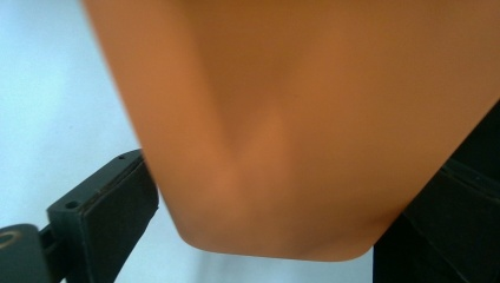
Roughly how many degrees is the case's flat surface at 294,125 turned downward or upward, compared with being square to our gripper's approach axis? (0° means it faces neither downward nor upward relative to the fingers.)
28° down
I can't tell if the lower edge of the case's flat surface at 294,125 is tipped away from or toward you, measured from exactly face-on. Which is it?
away
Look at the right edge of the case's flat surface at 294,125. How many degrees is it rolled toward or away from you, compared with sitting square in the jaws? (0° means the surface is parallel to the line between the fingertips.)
3° toward
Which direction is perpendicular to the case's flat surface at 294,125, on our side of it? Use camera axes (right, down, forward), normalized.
(-0.06, 0.71, -0.70)
